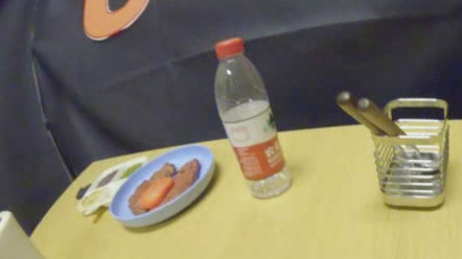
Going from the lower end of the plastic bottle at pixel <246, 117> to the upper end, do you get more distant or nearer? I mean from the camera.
nearer
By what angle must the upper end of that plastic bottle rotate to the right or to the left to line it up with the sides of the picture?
turn it 17 degrees to the right
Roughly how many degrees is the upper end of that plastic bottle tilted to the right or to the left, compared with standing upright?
1 degree to the left
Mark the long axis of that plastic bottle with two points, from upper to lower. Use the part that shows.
<227, 39> and <275, 195>
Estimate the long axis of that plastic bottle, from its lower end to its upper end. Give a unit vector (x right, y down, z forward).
(-0.33, -0.90, -0.28)
